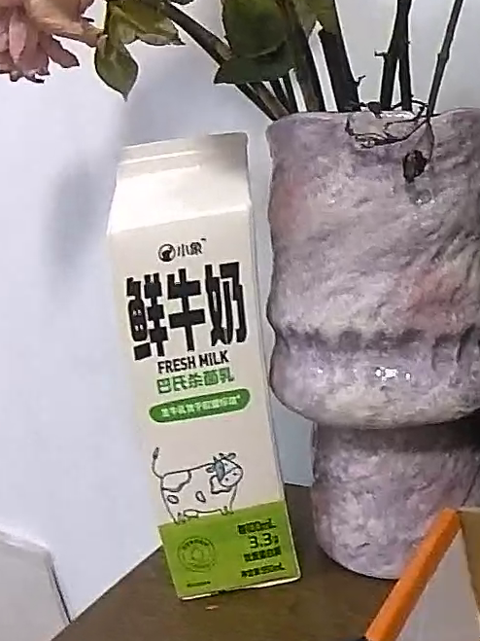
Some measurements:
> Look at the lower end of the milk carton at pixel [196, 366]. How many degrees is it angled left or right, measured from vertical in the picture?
7° right
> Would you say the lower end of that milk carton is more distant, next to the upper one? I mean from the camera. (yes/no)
yes
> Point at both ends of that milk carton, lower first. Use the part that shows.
[236, 592] and [183, 138]
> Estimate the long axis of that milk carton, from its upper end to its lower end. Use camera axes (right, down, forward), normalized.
x=0.10, y=0.98, z=0.17
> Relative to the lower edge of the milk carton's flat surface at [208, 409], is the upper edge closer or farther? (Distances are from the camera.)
closer
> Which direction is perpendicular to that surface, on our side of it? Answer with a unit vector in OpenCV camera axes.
x=0.00, y=0.20, z=-0.98
